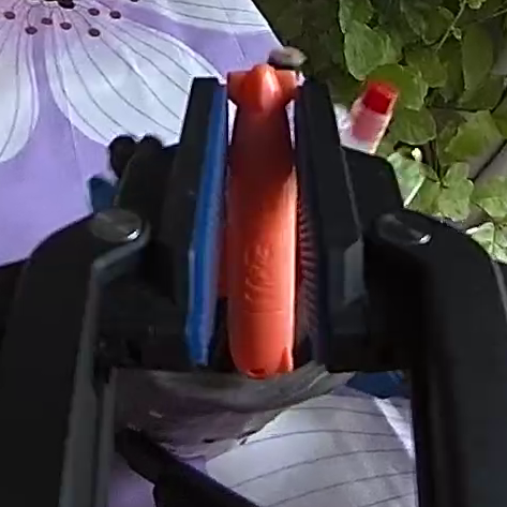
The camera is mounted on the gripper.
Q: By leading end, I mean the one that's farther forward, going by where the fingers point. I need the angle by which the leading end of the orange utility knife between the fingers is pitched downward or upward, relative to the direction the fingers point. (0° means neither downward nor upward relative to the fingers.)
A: Upward by 56°
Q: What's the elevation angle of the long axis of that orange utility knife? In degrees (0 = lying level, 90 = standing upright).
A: 34°
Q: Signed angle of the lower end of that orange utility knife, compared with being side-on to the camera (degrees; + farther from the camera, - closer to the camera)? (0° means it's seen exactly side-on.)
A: 7
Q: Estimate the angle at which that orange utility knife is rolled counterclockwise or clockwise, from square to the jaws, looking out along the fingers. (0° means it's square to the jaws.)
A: Counterclockwise by 1°
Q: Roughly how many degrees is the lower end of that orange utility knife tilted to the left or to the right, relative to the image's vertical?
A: To the right by 1°
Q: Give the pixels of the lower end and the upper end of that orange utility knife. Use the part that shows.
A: x=263, y=378 and x=260, y=52
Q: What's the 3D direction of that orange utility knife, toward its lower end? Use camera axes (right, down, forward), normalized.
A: x=0.01, y=0.99, z=0.17
